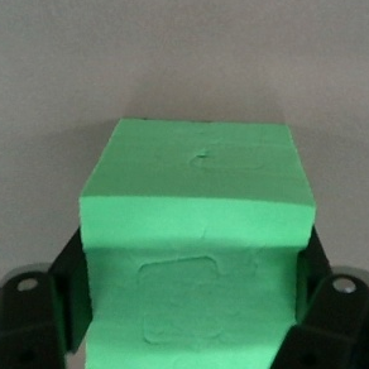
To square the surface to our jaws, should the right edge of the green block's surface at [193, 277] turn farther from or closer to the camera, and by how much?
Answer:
turn it 3° closer to the camera
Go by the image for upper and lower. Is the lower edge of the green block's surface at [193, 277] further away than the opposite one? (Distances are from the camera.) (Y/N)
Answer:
Y
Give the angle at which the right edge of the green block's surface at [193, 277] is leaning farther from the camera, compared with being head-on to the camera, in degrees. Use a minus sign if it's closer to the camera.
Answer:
-1
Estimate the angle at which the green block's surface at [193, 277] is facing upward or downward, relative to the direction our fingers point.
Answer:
8° down
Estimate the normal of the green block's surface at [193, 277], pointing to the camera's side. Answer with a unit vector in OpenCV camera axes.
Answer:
(-0.04, 0.43, -0.90)
